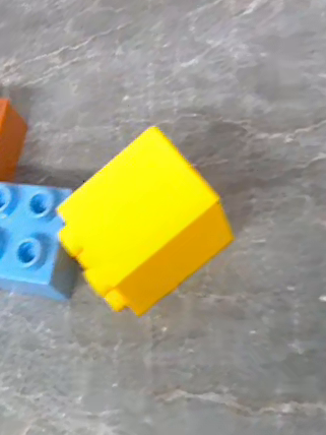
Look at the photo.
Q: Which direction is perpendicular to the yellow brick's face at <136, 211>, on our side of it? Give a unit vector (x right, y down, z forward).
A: [-0.23, -0.37, -0.90]
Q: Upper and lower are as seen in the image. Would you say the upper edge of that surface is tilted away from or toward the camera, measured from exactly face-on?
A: away from the camera
